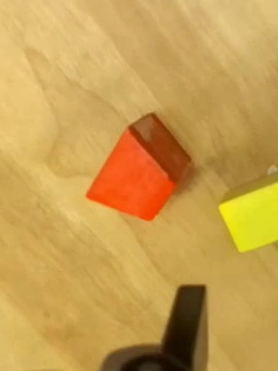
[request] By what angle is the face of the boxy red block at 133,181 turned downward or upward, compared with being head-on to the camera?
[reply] Downward by 19 degrees.
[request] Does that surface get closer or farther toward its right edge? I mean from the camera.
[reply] Closer.
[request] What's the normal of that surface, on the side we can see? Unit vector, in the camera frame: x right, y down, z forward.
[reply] (-0.29, 0.32, -0.90)
